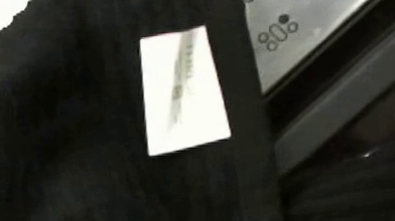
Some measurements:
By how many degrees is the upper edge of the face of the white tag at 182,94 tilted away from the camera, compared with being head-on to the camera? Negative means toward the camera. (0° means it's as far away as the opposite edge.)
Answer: 15
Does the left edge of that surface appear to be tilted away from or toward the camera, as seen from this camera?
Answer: Toward.
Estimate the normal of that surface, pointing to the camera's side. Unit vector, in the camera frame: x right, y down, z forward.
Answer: [0.18, -0.23, -0.95]
